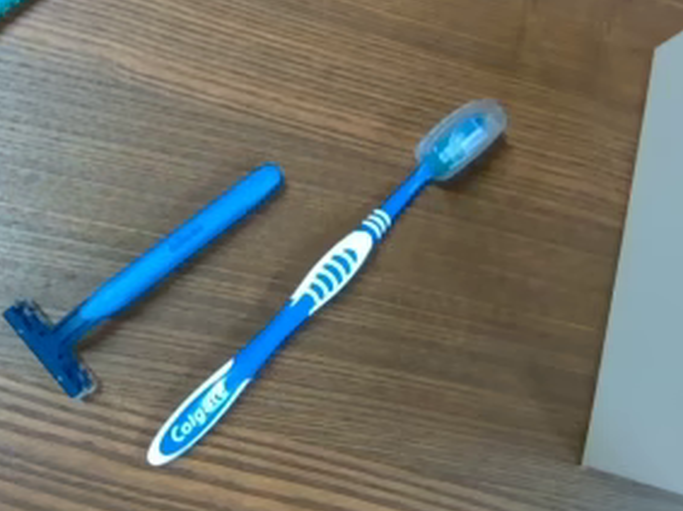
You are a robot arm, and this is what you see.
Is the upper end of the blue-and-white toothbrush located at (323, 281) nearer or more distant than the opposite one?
more distant
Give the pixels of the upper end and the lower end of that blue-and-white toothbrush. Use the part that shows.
(492, 99) and (152, 465)
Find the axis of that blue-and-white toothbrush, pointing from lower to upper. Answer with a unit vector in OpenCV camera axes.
[0.67, -0.71, 0.21]
